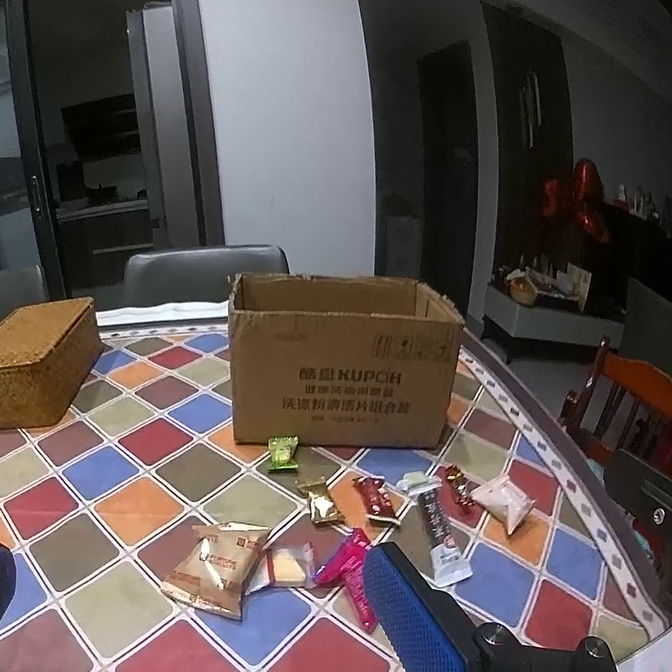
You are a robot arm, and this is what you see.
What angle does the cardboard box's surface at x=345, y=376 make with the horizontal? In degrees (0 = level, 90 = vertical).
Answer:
89°
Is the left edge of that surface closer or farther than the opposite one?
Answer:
closer
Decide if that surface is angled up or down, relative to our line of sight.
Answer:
down
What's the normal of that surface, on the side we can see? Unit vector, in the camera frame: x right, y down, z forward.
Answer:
[0.11, 0.40, -0.91]
